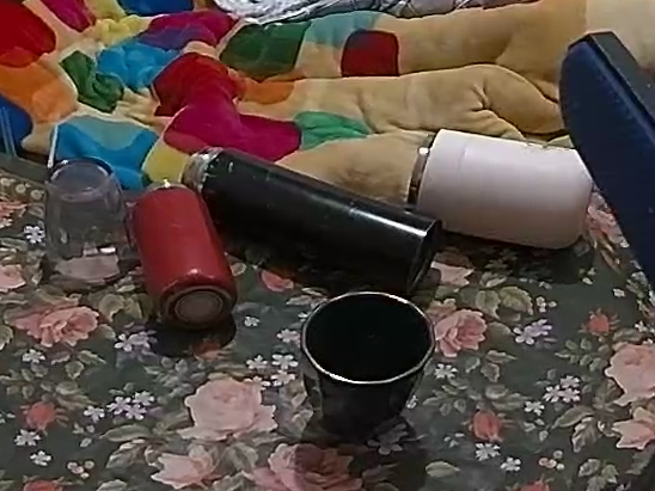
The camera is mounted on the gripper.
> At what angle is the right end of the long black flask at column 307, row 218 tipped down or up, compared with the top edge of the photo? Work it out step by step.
Ends: right column 431, row 262; left column 185, row 166
Result: 21° down.
